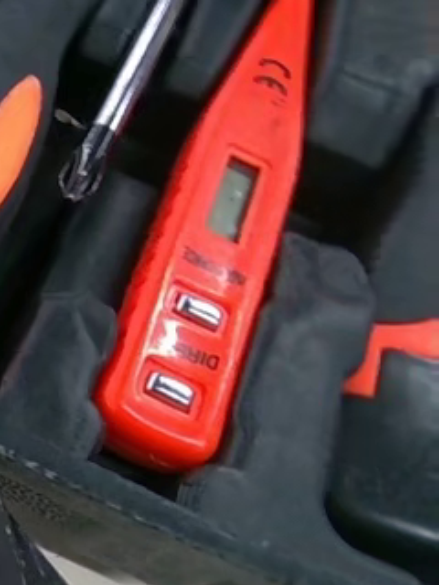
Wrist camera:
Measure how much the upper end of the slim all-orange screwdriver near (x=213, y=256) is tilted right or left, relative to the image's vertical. Right by 17 deg
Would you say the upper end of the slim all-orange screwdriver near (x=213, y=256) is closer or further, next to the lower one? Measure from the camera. Further
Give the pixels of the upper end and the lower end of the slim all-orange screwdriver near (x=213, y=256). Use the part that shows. (x=292, y=0) and (x=148, y=467)
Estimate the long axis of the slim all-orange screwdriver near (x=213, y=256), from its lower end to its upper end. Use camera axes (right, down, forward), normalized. (0.18, -0.77, 0.61)
